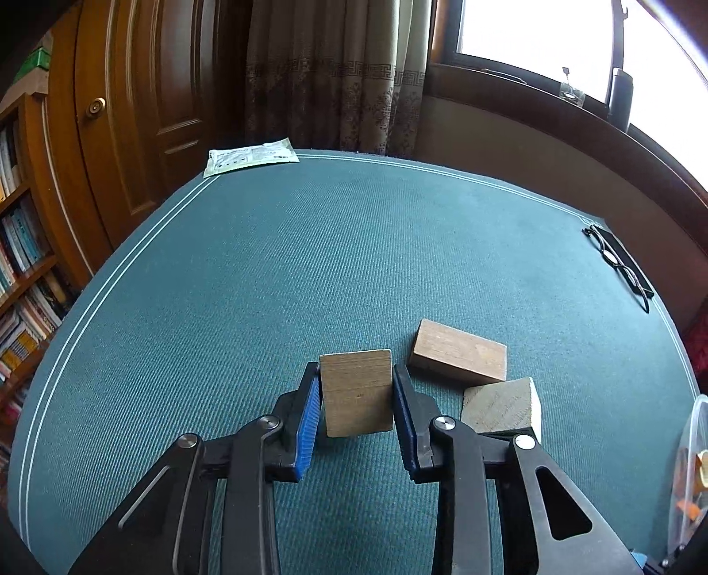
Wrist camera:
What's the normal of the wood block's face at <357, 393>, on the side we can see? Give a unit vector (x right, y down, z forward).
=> (0.05, -0.10, -0.99)
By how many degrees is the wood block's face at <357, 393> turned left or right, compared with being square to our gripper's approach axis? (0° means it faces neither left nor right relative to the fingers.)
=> right by 2 degrees
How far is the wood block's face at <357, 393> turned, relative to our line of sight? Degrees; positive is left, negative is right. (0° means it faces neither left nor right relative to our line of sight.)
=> -4
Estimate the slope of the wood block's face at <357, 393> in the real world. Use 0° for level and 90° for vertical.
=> 39 degrees
